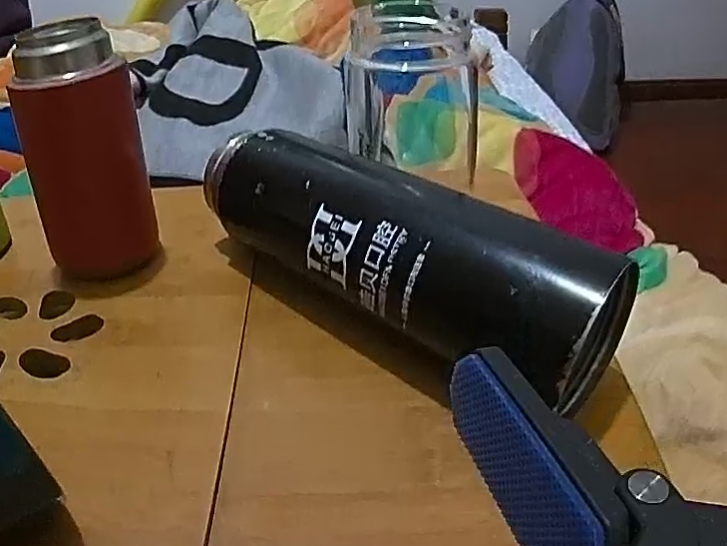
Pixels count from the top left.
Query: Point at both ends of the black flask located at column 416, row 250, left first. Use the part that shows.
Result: column 208, row 158 and column 619, row 344
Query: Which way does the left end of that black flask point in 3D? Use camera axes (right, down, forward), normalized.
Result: x=-0.74, y=-0.38, z=0.56
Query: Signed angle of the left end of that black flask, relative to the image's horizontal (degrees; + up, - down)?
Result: 24
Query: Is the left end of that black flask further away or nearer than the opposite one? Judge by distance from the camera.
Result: Further away
